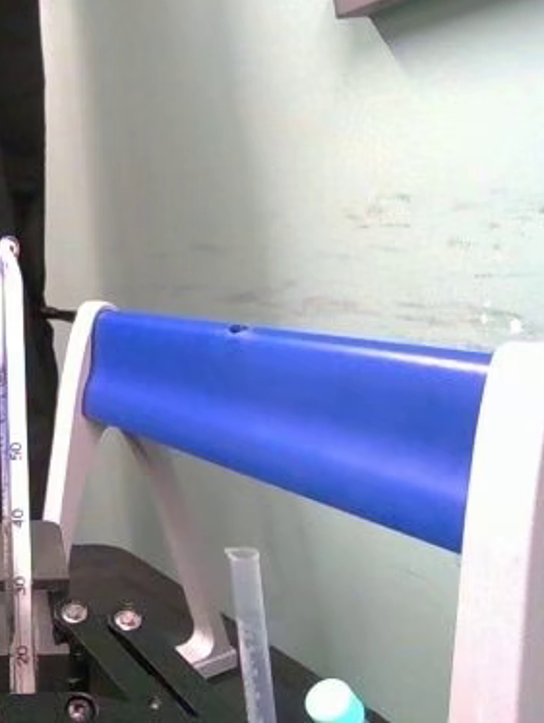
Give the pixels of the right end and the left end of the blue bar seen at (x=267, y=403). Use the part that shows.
(x=480, y=468) and (x=90, y=350)
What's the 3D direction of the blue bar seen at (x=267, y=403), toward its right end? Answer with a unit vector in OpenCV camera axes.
[0.67, 0.15, -0.73]
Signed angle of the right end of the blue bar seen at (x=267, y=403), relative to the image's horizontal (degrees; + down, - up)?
17
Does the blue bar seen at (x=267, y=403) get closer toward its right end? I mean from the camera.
Yep
